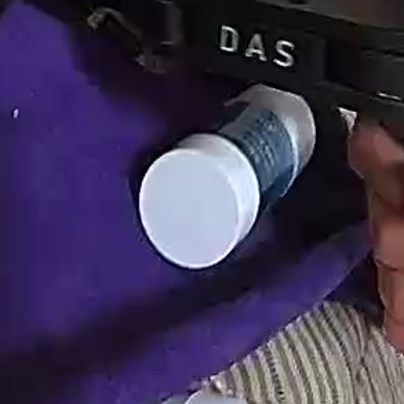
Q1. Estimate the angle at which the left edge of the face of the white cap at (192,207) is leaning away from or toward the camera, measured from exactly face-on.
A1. away from the camera by 23 deg

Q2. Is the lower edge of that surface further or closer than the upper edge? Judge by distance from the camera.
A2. further

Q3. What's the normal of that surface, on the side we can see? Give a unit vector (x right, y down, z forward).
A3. x=-0.36, y=0.31, z=-0.88

